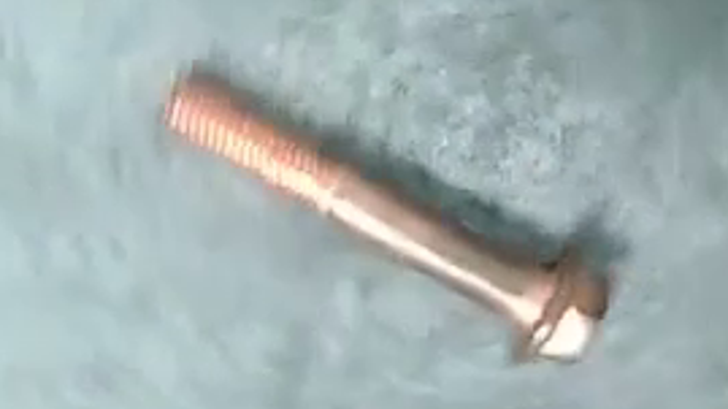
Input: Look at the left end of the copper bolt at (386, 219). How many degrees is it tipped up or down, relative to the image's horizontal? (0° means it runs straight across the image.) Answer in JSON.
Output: {"direction": "up", "degrees": 29}
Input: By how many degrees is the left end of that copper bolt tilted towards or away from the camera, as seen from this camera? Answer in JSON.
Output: {"direction": "towards", "degrees": 5}
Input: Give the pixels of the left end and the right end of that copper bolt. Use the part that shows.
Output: (169, 97) and (593, 336)
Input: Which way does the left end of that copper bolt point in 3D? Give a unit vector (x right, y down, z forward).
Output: [-0.87, -0.49, -0.06]
